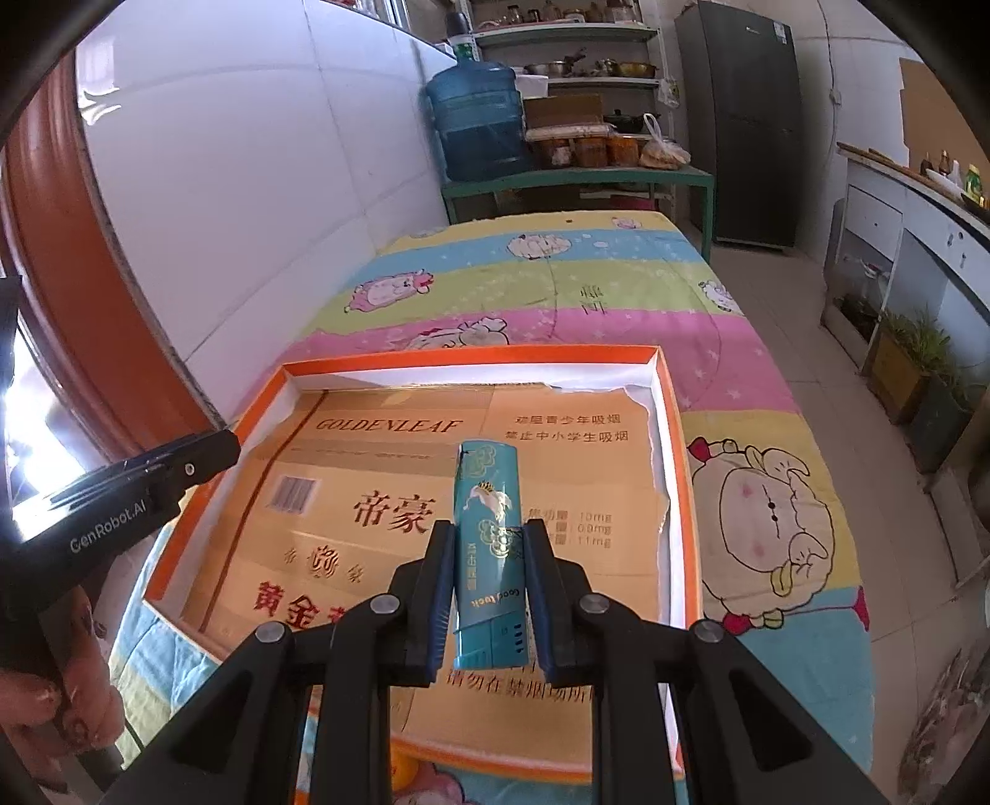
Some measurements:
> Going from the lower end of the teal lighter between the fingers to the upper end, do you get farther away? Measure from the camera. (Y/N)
Y
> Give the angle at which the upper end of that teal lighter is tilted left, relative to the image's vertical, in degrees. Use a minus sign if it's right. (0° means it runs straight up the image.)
2
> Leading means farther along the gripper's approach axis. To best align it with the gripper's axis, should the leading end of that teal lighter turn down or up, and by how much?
turn it 41 deg down
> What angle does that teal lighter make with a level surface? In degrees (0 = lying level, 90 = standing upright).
10 deg
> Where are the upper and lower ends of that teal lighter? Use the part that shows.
[486, 440] and [493, 669]
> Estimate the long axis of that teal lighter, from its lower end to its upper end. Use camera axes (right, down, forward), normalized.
(-0.04, -0.78, 0.63)
